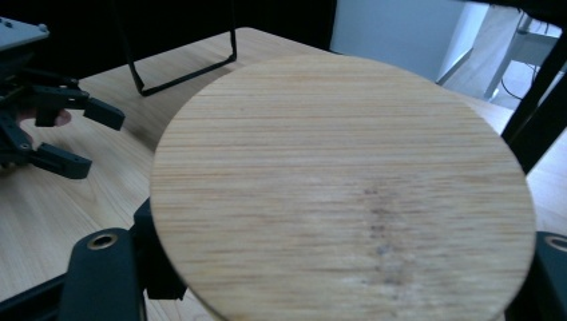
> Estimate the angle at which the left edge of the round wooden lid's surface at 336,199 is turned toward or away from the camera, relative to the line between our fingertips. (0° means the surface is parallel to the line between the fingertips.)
0°
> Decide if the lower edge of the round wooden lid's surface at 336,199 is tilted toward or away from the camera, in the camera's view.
toward
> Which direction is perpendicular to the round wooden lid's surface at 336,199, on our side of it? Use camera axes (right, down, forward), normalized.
(0.01, -0.60, -0.80)
